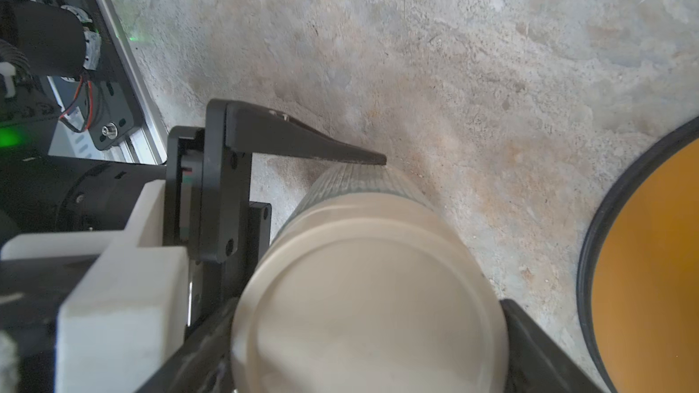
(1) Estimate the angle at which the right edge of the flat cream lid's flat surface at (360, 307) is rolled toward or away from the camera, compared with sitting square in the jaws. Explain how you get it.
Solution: Normal (right, down, forward): (-0.11, 0.27, -0.96)
Line between the fingertips: (1.00, 0.01, -0.07)
Result: toward the camera by 2°
